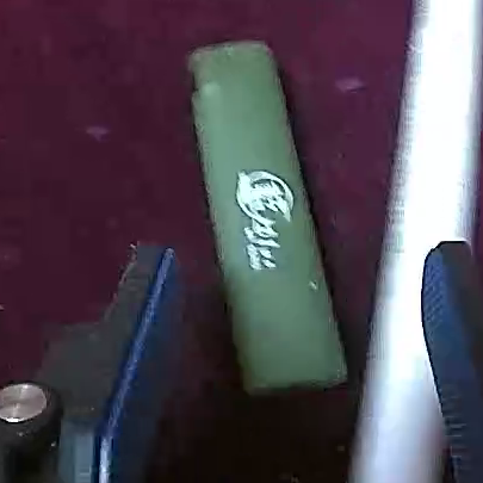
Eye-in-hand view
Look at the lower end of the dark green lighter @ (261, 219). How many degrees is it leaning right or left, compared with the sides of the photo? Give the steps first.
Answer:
Ends: lower (297, 395); upper (227, 42)
Result: Right by 11 degrees.
